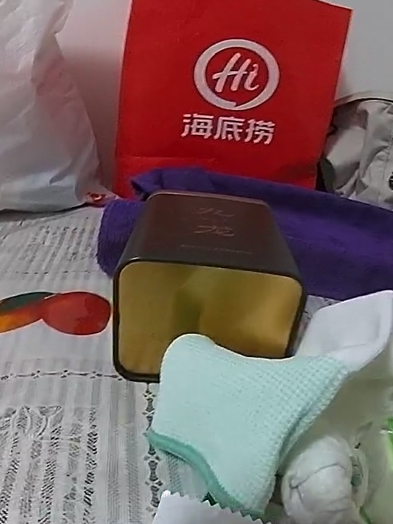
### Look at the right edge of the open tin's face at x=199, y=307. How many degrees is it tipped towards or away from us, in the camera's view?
0 degrees

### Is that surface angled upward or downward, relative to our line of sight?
Down

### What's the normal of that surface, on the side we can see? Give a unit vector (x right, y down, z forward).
(0.00, 0.38, -0.92)

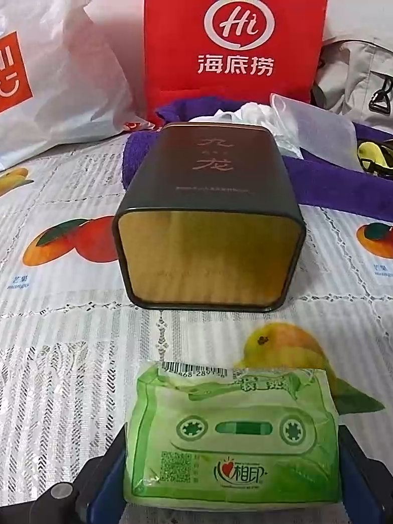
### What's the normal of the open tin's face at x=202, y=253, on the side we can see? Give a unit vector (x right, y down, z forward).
(-0.05, 0.68, -0.73)

